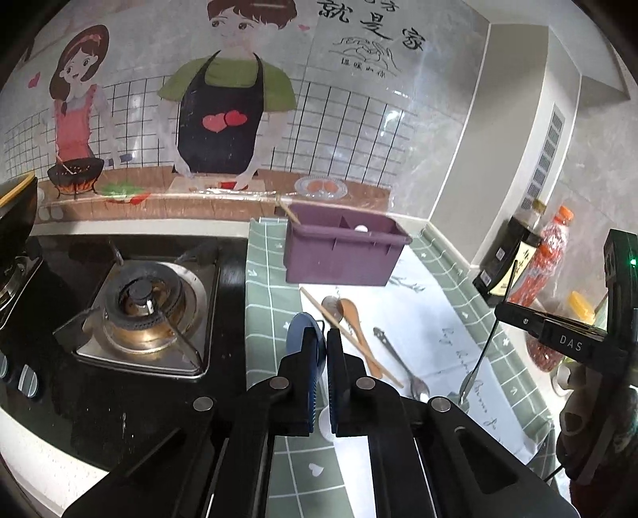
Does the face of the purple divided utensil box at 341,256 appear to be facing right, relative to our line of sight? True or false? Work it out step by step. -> Normal (right, down, forward): (0.17, 0.61, -0.78)
Result: true
